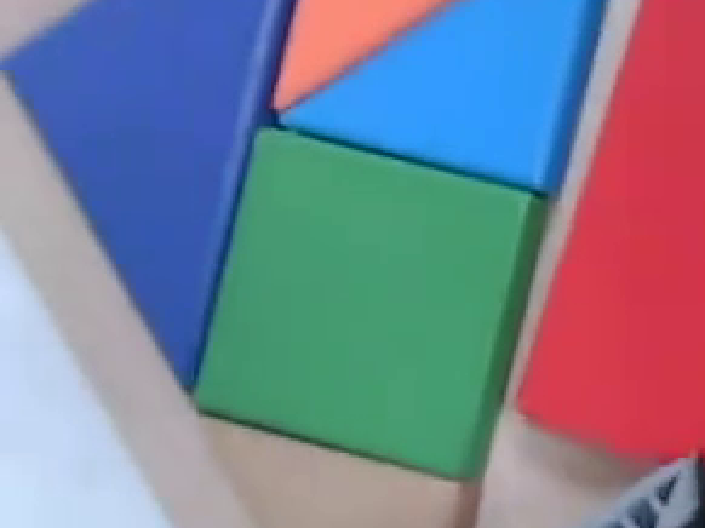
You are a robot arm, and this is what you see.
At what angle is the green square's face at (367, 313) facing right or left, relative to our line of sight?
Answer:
25 deg left.
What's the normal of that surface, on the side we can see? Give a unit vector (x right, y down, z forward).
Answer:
(-0.43, -0.02, -0.90)
